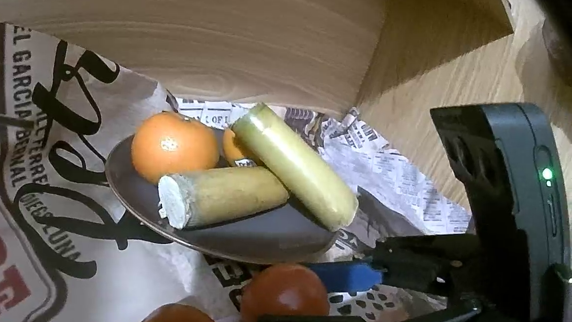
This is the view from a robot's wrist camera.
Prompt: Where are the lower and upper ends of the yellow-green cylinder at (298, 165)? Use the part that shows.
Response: (350, 222) and (242, 113)

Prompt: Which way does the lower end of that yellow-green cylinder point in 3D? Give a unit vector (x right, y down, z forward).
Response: x=0.72, y=0.70, z=0.03

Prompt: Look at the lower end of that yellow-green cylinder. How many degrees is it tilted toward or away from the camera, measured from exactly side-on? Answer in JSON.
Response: {"direction": "away", "degrees": 4}

